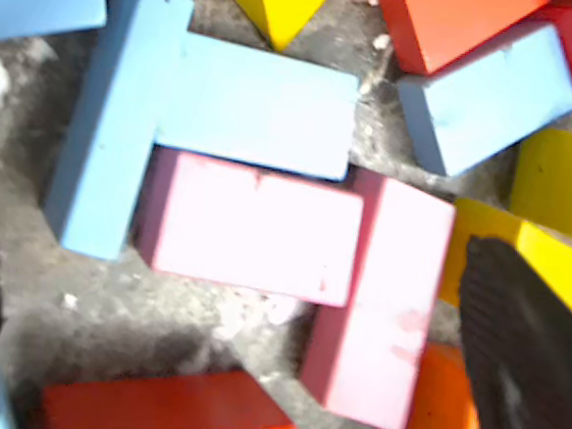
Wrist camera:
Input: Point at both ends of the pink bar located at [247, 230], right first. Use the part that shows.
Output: [357, 257] and [141, 205]
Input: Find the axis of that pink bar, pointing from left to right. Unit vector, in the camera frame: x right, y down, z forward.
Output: [0.84, 0.17, 0.51]
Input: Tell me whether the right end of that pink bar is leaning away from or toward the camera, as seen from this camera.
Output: away
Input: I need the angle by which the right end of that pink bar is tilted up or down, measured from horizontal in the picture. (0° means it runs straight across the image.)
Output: 14 degrees down
